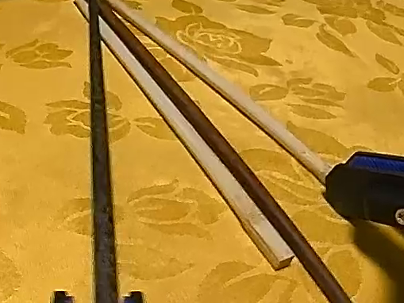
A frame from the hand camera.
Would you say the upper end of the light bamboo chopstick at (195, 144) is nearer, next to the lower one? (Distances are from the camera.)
No

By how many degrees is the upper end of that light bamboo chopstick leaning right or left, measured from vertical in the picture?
Left by 38°

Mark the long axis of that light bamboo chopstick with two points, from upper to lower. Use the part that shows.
(98, 26) and (286, 266)

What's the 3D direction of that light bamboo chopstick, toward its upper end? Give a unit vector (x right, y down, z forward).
(-0.49, -0.63, 0.60)

